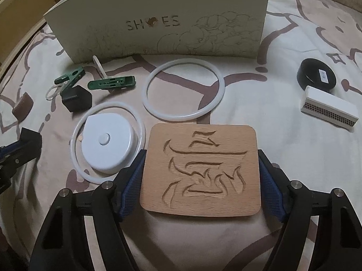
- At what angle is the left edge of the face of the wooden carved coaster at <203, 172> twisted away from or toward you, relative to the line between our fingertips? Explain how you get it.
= Normal (right, down, forward): [-0.16, -0.44, -0.89]
Line between the fingertips: [0.99, 0.01, -0.12]
Result: 3° away from me
